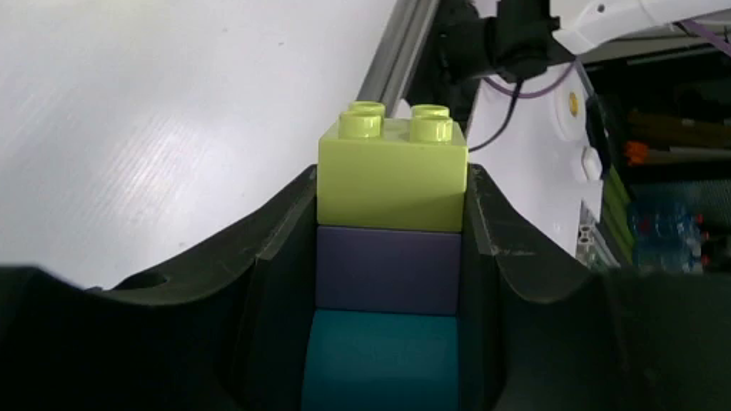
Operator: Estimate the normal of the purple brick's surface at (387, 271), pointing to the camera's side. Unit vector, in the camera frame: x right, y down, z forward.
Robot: x=-0.10, y=0.20, z=-0.98
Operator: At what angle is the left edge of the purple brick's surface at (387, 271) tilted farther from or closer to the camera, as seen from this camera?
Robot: farther by 4 degrees
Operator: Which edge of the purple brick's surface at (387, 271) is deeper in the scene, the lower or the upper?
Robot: lower
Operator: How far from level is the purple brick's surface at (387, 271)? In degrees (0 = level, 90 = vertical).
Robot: 57 degrees
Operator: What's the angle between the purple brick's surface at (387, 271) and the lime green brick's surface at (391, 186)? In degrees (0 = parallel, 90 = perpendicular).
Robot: 2 degrees
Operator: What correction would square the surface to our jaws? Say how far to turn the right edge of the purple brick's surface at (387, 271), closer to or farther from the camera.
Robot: turn it farther from the camera by 2 degrees
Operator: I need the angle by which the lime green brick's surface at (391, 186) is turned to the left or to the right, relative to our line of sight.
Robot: left by 3 degrees
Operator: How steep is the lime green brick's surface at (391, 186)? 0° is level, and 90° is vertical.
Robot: 58 degrees
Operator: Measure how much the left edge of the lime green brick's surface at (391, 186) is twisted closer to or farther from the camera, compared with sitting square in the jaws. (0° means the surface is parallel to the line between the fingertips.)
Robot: farther by 2 degrees
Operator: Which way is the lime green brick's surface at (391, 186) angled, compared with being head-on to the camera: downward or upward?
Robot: down
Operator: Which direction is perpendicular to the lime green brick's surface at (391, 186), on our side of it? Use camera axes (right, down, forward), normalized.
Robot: x=-0.10, y=0.23, z=-0.97
